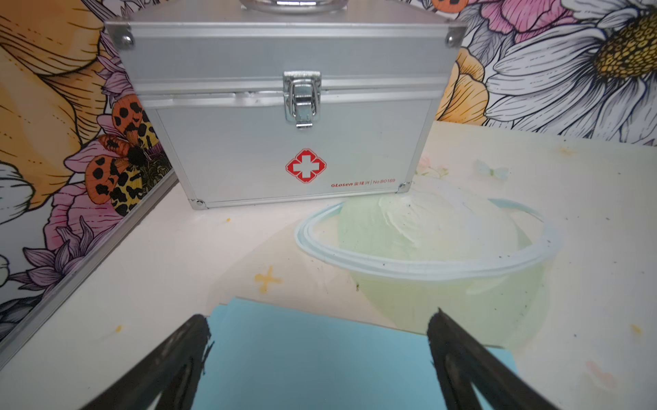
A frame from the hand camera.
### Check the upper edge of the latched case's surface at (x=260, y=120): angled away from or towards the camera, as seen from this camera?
Towards

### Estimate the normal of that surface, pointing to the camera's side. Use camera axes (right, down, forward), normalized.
x=0.16, y=0.71, z=-0.69

